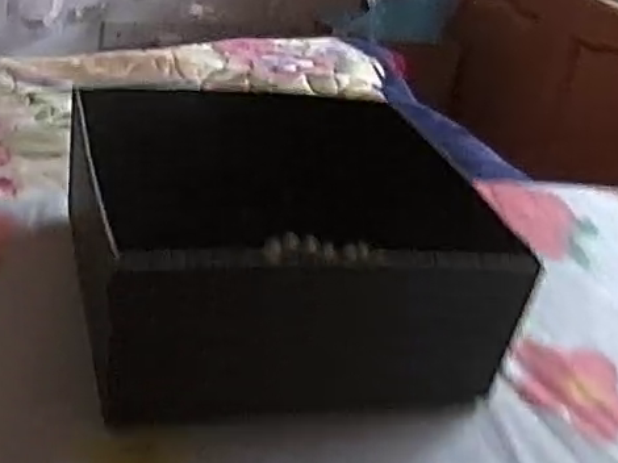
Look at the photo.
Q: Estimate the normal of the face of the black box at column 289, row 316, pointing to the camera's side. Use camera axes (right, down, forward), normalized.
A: (0.31, 0.51, -0.80)
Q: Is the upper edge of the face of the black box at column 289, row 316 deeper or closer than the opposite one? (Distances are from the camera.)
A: closer
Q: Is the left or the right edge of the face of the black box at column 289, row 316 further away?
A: the right edge
